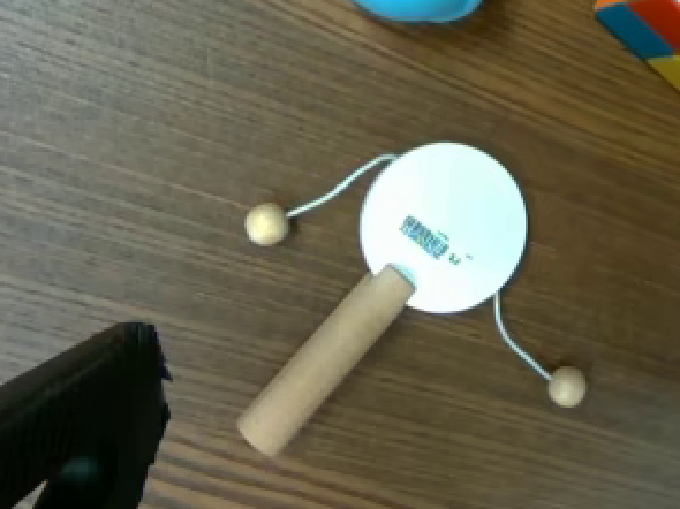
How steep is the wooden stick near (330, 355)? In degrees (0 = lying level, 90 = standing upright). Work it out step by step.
Ends: lower (250, 443); upper (402, 276)
Axis, upper to lower (right, down, forward): x=-0.69, y=0.73, z=0.00
Up: x=0.03, y=0.16, z=-0.99
Result: 5 degrees.

